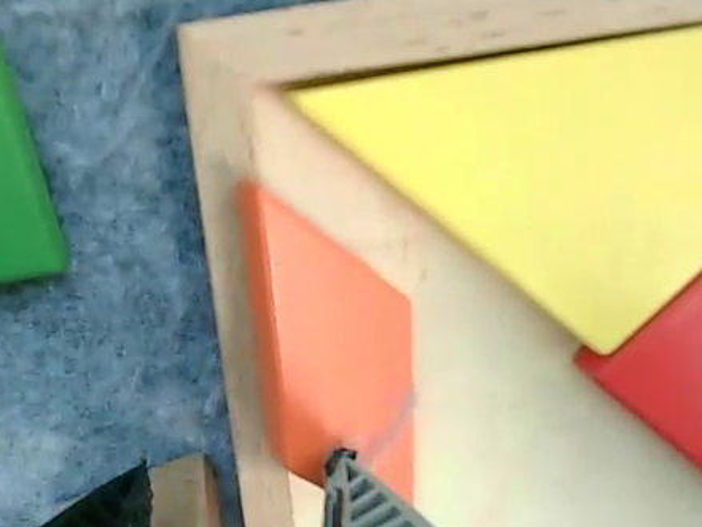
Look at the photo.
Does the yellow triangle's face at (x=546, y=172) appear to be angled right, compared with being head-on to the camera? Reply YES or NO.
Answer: YES
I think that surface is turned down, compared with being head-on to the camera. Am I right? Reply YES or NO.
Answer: YES
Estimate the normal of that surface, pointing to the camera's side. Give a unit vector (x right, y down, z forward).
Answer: x=0.16, y=0.31, z=-0.94
